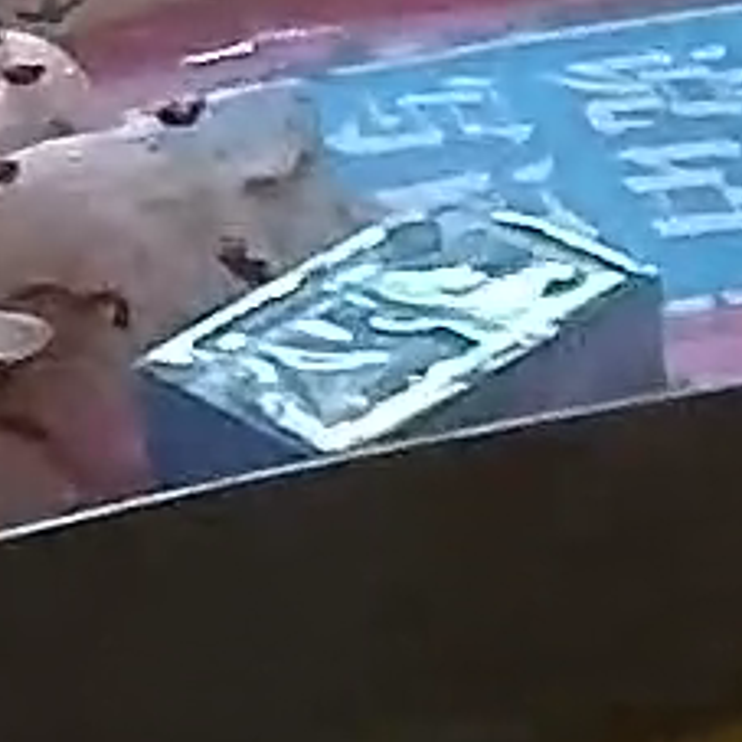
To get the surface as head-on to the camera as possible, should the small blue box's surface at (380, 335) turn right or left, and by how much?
turn it 7 degrees right
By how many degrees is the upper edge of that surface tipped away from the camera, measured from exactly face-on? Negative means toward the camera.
58
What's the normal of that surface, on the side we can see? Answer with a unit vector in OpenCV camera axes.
[-0.07, -0.84, -0.54]
